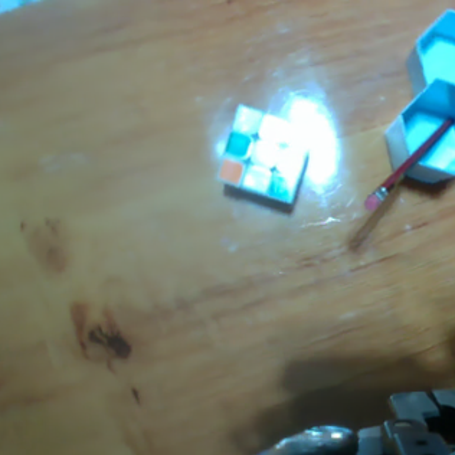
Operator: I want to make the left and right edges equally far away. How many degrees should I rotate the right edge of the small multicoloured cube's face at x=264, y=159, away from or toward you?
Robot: Turn it 2 degrees away from me
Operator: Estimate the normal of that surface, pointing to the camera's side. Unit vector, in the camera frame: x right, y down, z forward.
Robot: [-0.09, 0.00, -1.00]
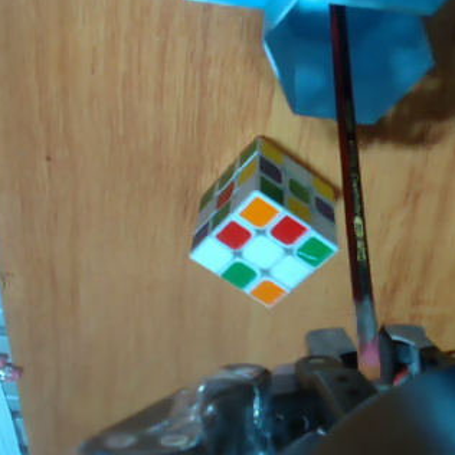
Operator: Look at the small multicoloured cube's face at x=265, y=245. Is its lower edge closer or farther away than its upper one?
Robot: Farther away
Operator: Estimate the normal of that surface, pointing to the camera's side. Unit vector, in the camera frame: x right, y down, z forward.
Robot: [-0.07, 0.60, -0.80]
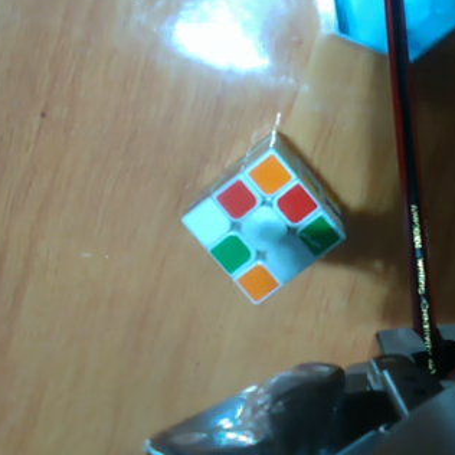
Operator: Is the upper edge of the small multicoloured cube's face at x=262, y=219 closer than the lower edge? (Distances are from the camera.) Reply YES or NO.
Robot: YES
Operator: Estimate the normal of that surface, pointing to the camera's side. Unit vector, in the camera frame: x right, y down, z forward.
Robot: [-0.10, 0.27, -0.96]
